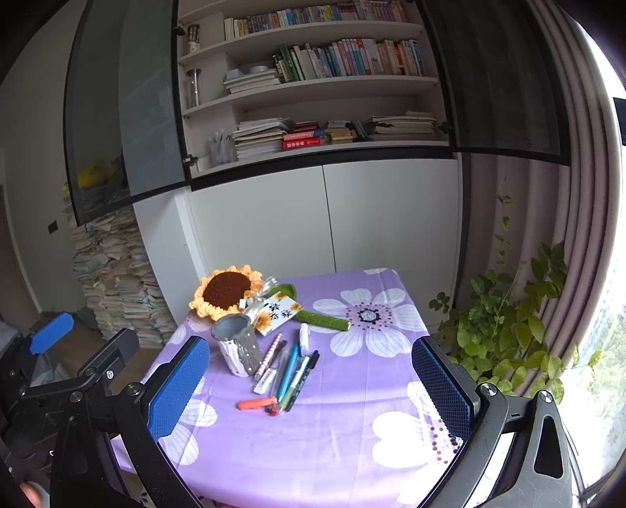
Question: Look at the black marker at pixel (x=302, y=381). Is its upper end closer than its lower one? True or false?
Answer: False

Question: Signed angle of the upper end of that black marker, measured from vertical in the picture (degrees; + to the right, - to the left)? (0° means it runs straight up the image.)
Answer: 28

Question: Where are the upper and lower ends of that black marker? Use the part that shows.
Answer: (x=318, y=350) and (x=286, y=411)

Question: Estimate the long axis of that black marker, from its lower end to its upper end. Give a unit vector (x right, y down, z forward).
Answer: [0.35, -0.39, 0.85]

